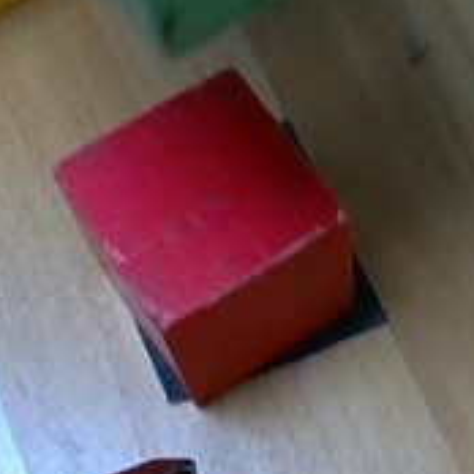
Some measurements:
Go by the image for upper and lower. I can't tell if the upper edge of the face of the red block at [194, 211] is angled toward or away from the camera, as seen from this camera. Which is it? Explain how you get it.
Normal (right, down, forward): [-0.12, -0.52, -0.85]
Result: away

